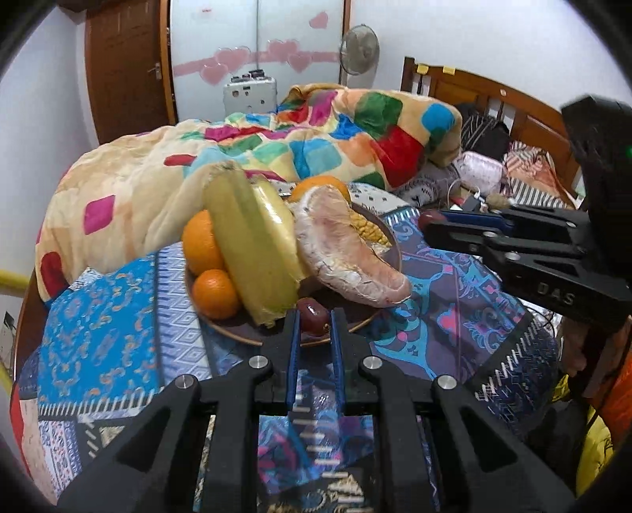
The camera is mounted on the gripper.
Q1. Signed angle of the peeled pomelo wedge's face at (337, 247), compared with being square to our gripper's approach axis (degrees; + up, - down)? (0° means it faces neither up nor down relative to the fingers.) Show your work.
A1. Normal (right, down, forward): [0.29, -0.34, -0.90]
Fingers: [-0.01, -0.27, 0.96]
Result: 36

